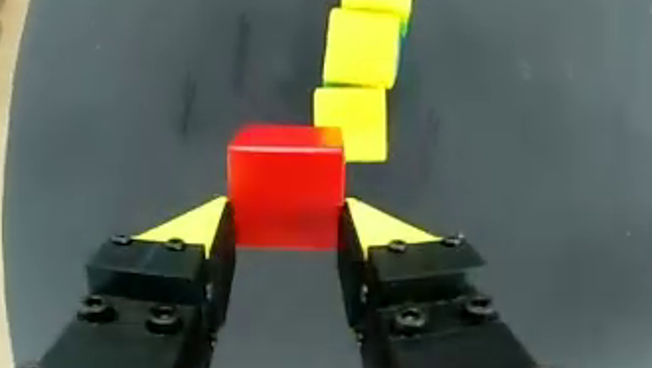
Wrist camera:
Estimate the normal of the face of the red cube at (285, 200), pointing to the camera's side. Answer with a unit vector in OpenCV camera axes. [0.07, 0.32, -0.95]
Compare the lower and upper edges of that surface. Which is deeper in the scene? the lower edge
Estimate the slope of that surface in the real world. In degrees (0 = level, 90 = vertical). 13 degrees
